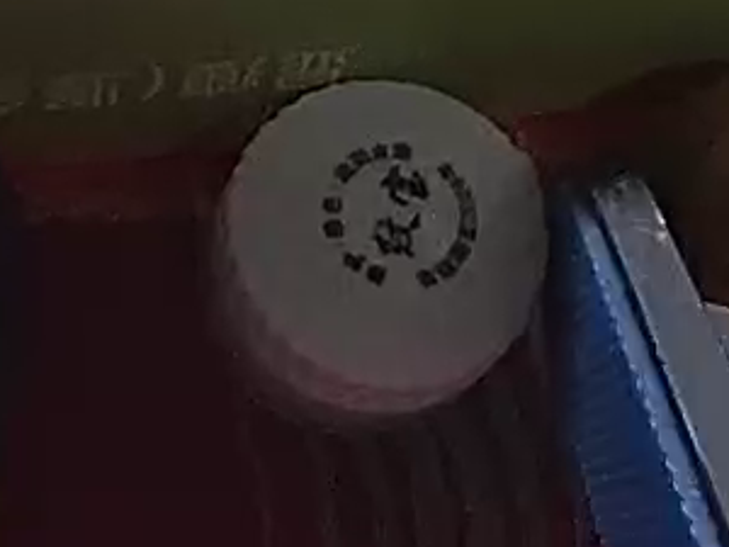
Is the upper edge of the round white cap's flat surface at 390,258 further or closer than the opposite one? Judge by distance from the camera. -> further
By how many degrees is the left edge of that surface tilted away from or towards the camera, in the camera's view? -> 9 degrees towards
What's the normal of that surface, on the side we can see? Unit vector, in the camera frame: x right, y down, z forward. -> (0.14, -0.19, -0.97)
